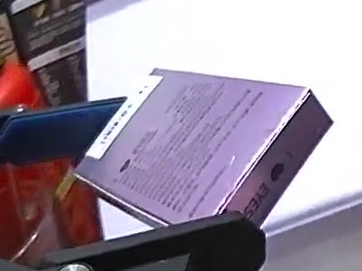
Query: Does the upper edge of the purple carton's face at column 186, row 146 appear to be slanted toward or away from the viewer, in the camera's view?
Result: Away
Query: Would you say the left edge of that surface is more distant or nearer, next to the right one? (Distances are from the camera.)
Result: More distant
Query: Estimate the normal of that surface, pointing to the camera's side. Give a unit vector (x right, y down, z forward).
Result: [-0.61, -0.61, -0.50]
